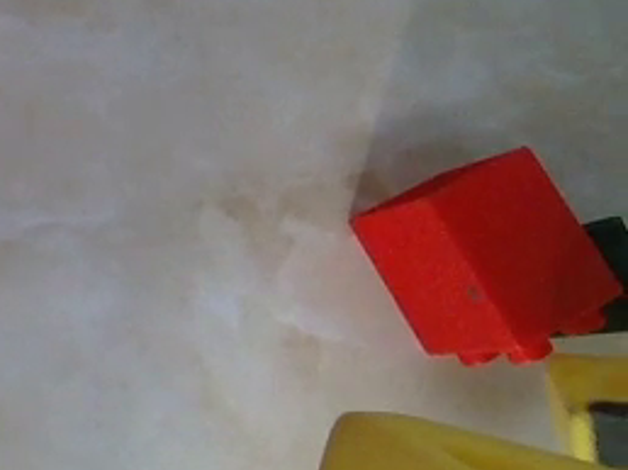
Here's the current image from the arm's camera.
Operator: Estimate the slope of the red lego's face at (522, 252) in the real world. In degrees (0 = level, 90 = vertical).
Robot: 0°.
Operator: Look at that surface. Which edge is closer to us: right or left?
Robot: The left edge.
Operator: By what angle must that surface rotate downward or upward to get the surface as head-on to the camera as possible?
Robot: Turn it 13° downward.
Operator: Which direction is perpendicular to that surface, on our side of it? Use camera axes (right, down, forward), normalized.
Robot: x=0.49, y=-0.18, z=-0.85
